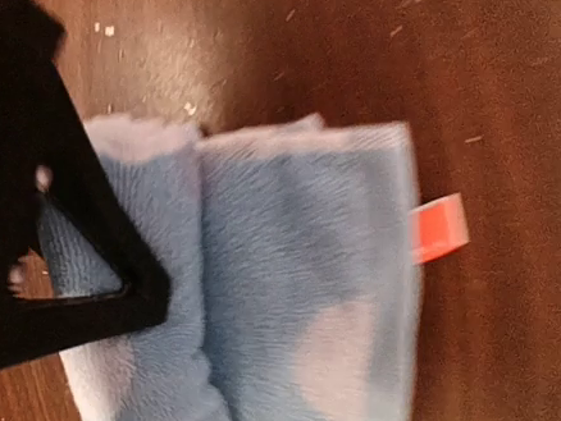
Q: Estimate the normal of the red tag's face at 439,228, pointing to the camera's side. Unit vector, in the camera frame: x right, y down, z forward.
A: (-0.20, 0.05, -0.98)
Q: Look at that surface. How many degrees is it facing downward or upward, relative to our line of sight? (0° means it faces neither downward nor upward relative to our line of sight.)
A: 5 degrees downward
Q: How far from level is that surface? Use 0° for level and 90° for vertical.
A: 3 degrees
